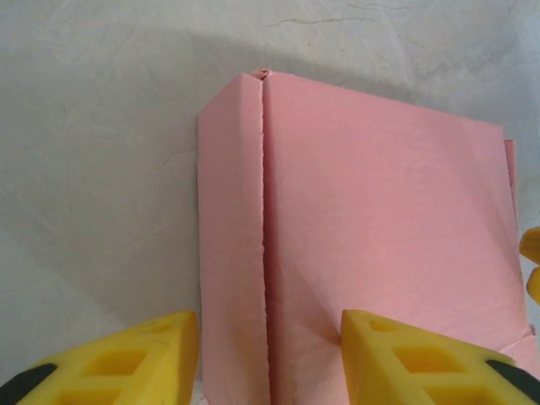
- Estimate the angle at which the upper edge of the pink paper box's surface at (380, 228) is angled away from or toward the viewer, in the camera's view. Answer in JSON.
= {"direction": "away", "degrees": 5}
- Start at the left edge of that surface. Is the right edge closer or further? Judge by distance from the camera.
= Further.
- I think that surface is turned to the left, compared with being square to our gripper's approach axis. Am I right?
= No.
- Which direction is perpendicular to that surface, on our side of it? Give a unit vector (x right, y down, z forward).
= (0.55, -0.11, -0.83)
